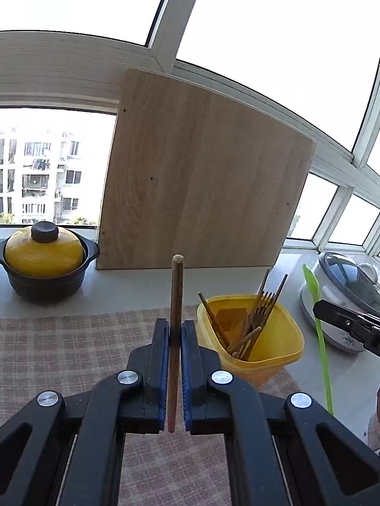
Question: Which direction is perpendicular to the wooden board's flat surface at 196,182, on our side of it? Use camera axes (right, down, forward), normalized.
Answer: (0.45, 0.47, -0.76)

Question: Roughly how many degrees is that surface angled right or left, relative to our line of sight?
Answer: 29° right

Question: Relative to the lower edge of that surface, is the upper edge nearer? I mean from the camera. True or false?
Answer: True

